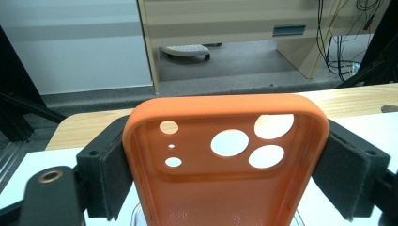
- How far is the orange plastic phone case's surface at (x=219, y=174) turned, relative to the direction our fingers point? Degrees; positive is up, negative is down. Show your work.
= Normal (right, down, forward): (0.03, 0.48, -0.88)
Fingers: (0.01, -0.32, 0.95)
Result: -10
